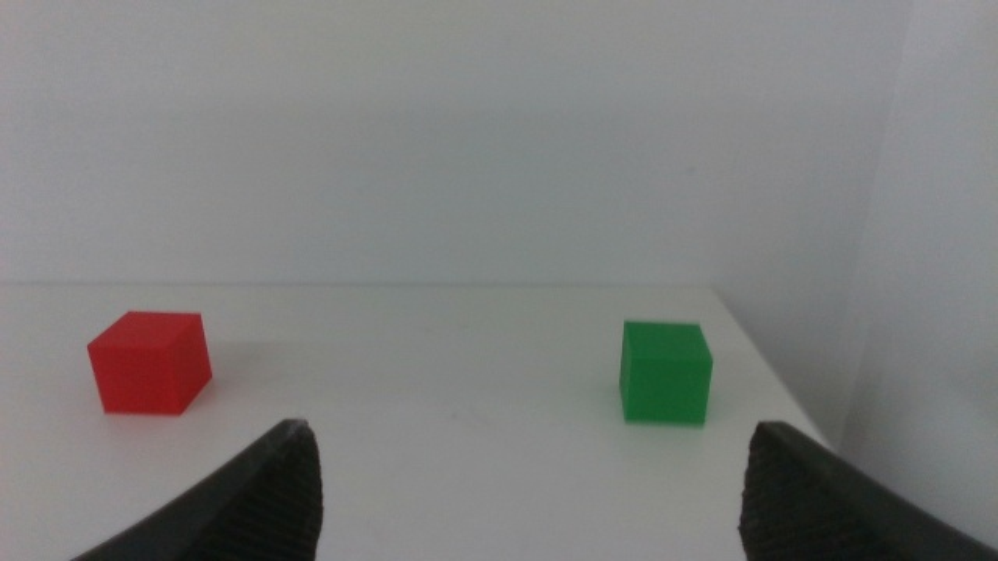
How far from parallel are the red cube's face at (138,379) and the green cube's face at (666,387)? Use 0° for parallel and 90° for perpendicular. 3°
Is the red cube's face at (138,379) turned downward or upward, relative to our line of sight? downward
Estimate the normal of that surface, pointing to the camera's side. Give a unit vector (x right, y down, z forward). x=-0.03, y=0.41, z=-0.91
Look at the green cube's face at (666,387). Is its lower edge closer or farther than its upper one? farther
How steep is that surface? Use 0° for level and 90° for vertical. 86°
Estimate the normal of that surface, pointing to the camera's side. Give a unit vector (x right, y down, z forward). x=-0.06, y=0.45, z=-0.89
